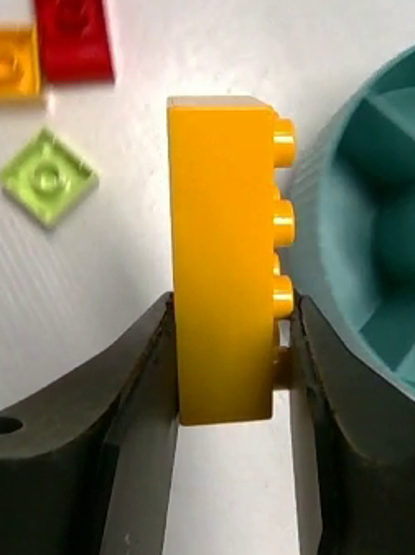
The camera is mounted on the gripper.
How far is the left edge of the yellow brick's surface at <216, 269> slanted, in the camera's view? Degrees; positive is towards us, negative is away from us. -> 2
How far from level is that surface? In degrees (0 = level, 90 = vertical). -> 17 degrees
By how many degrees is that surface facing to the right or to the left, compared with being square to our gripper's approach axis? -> right by 7 degrees
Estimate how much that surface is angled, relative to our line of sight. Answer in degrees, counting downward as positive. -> 15
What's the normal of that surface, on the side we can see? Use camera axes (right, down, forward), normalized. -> [0.01, 0.27, -0.96]
